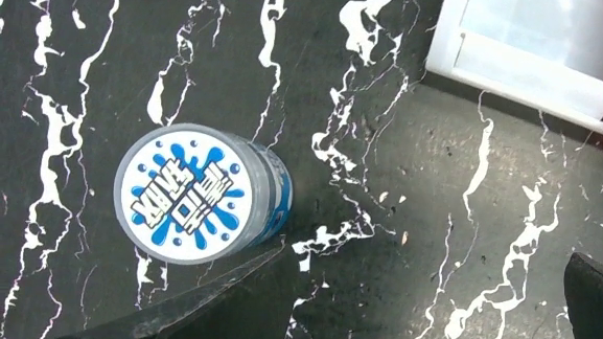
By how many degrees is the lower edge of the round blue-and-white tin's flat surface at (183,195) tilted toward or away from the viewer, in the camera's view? 0 deg
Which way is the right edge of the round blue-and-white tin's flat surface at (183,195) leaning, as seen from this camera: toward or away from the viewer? Toward
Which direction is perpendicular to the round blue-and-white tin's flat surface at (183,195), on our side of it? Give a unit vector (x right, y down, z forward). (-0.21, -0.05, -0.98)
